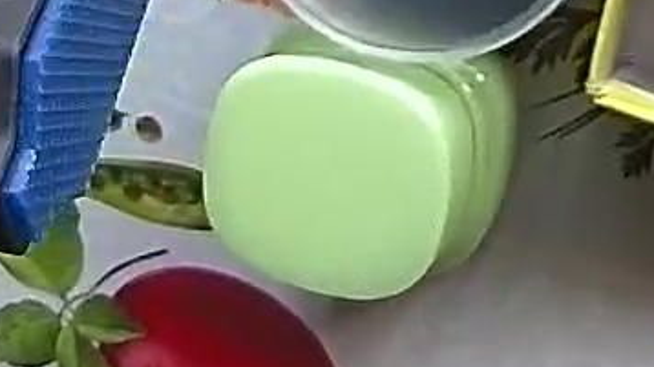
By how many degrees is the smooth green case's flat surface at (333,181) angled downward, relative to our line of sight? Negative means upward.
15
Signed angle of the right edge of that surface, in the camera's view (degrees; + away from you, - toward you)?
-21
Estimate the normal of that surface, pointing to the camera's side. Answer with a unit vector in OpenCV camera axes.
[-0.36, 0.25, -0.90]
